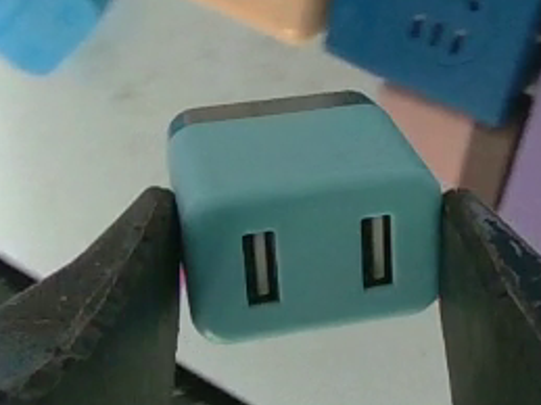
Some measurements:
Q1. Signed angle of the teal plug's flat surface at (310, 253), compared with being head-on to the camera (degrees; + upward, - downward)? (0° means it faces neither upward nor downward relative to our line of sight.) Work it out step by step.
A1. Normal (right, down, forward): [0.06, 0.36, -0.93]
Result: -25

